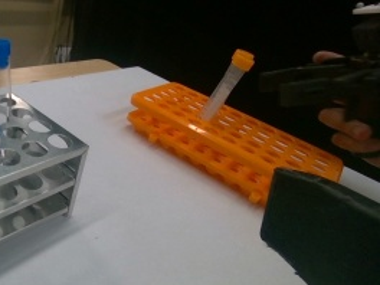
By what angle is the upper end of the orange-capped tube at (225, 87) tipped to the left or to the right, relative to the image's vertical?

33° to the right

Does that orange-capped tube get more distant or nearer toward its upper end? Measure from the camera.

Nearer

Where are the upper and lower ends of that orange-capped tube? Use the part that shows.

(248, 52) and (204, 119)

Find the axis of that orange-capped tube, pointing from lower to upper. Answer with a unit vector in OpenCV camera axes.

(0.48, -0.78, -0.41)

